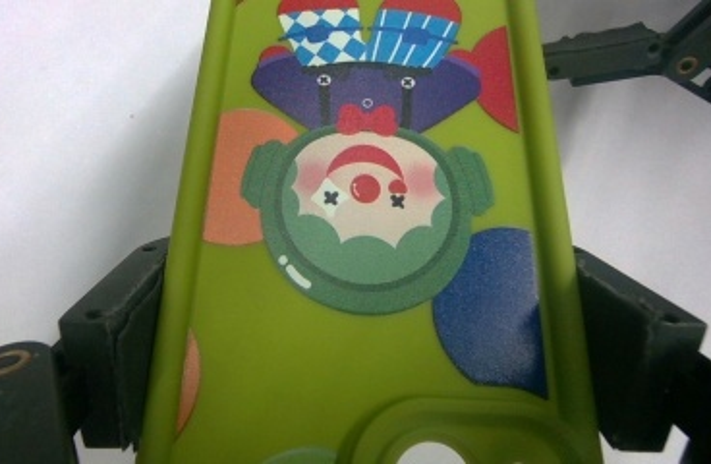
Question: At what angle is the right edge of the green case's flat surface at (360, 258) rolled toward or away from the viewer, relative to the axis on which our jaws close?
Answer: toward by 1°

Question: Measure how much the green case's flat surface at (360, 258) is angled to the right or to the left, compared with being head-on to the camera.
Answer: right by 5°

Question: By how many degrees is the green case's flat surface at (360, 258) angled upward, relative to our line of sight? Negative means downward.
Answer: 14

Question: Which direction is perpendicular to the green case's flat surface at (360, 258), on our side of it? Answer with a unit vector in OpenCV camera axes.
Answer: (0.08, -0.30, -0.95)

